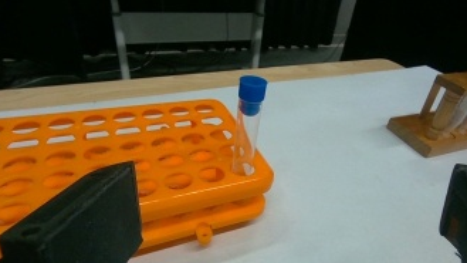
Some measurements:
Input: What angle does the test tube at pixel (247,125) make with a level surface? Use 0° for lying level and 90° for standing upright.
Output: 87 degrees
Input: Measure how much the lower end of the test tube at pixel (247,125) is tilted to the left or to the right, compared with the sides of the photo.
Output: Left by 7 degrees
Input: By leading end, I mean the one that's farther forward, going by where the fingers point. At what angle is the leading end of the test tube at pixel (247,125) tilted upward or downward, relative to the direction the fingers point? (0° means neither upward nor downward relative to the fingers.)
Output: Down by 67 degrees
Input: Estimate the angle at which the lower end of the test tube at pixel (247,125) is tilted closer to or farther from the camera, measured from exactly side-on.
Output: Farther by 35 degrees
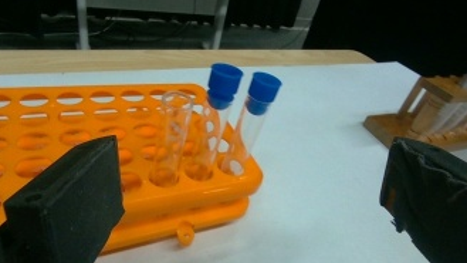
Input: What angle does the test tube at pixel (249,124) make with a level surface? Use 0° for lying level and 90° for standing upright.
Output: 87 degrees
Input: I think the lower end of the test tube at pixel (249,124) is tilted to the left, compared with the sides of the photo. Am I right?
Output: Yes
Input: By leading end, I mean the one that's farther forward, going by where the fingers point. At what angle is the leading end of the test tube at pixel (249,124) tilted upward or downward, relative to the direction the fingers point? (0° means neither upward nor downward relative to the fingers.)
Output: Down by 66 degrees
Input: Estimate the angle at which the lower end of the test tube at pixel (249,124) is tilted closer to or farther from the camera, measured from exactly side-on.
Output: Farther by 37 degrees
